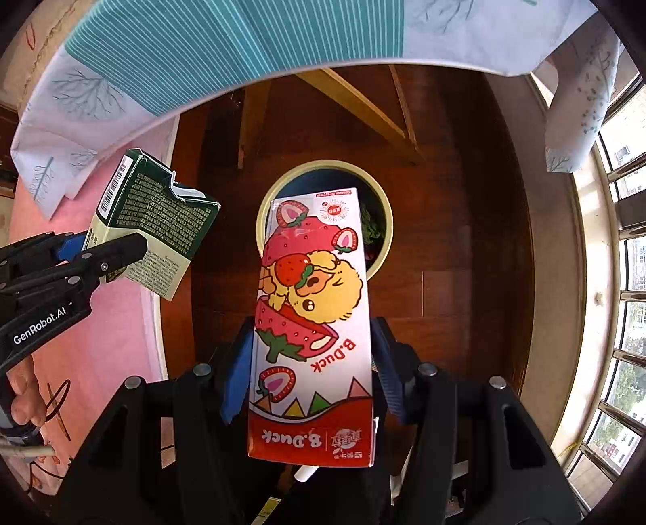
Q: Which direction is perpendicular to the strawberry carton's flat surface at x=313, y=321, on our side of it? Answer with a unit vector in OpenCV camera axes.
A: (-0.12, -0.49, -0.86)
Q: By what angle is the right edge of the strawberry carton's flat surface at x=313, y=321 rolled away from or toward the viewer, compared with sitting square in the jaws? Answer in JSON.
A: {"direction": "toward", "degrees": 8}
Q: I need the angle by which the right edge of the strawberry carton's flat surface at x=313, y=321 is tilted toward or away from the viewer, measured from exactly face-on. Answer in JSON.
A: {"direction": "toward", "degrees": 9}
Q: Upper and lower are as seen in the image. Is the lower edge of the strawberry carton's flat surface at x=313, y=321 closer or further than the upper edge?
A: closer
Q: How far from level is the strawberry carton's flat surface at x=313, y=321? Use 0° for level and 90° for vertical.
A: 29 degrees
